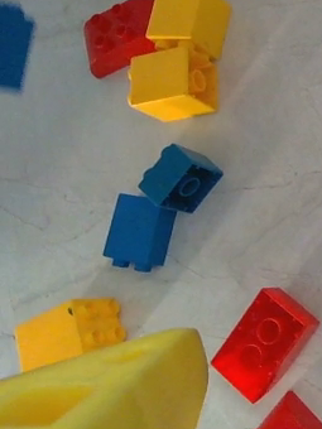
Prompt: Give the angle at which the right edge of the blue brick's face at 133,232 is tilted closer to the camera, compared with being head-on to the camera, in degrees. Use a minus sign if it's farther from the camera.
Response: 40

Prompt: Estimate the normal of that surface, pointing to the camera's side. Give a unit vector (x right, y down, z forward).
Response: (-0.60, -0.14, -0.79)

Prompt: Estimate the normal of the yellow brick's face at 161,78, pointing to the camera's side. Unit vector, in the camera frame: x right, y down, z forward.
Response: (-0.59, -0.12, -0.80)

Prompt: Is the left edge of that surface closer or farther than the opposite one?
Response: Farther

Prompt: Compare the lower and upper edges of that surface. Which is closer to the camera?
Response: Lower

